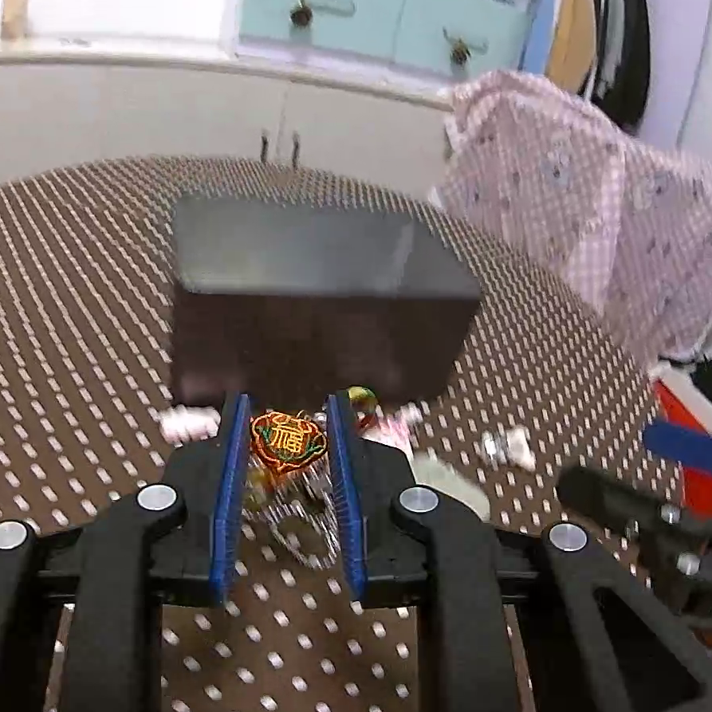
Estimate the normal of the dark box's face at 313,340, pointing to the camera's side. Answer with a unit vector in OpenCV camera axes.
[0.31, 0.64, -0.70]
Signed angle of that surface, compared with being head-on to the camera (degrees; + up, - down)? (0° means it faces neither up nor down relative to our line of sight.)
-40
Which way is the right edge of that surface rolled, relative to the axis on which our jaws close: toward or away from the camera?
away
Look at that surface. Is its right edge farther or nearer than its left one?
farther
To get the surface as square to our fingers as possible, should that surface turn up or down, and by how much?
turn it 17° up
